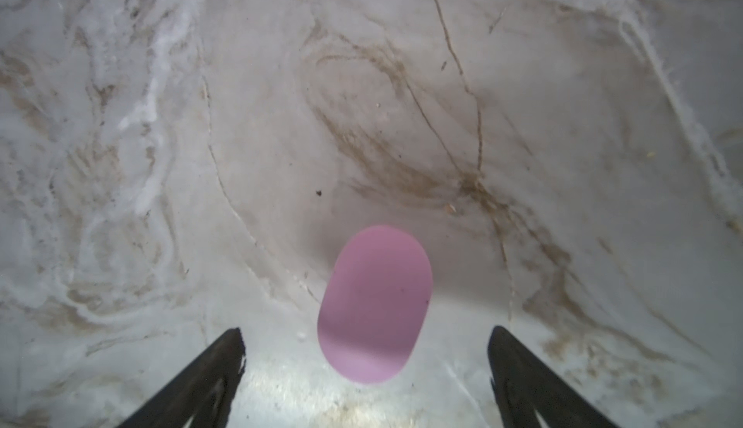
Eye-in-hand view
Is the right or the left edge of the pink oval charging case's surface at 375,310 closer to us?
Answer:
the right edge
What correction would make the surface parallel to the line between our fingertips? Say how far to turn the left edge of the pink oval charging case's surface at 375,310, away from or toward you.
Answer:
turn it toward me by 10 degrees
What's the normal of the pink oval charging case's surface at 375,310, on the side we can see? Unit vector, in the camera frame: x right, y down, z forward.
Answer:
x=-0.15, y=0.06, z=-0.99
